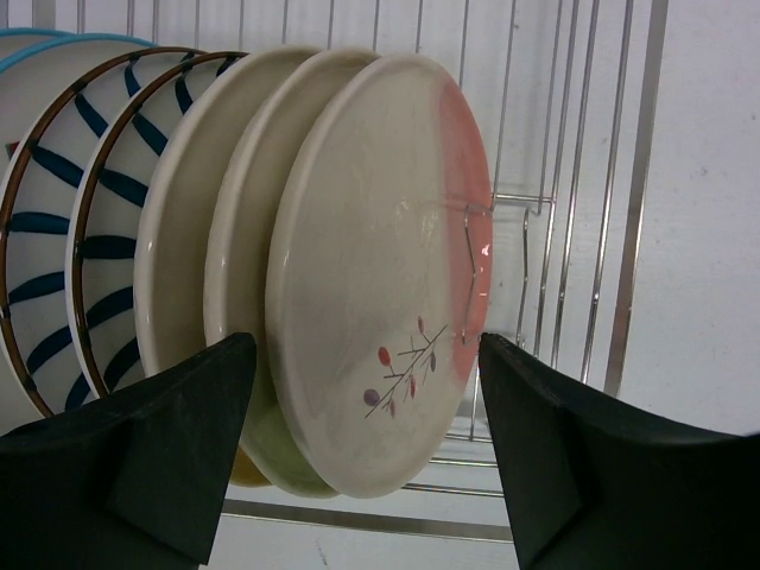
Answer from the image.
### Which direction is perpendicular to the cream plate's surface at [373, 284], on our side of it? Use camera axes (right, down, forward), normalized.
[0.83, 0.12, -0.54]

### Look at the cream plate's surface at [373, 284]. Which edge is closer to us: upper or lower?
The upper edge.

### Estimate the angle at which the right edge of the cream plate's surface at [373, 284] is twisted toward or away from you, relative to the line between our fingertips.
57° away from me.

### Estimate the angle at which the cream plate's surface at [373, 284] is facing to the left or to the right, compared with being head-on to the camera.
56° to the right.

